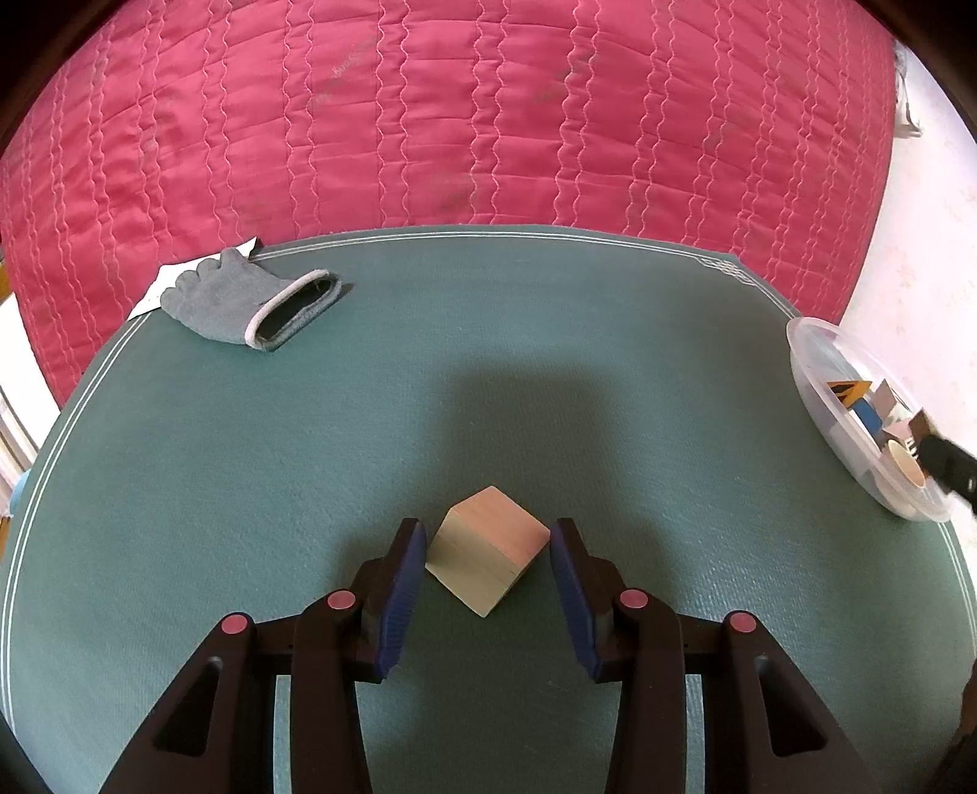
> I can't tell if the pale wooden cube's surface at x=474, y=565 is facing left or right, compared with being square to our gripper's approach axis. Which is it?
Left.
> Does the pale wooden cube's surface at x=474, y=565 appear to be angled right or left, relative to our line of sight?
Left.
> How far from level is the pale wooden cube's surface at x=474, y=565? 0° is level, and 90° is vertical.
55 deg.
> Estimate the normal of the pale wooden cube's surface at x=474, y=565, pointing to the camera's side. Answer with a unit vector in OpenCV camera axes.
(-0.45, 0.03, -0.89)
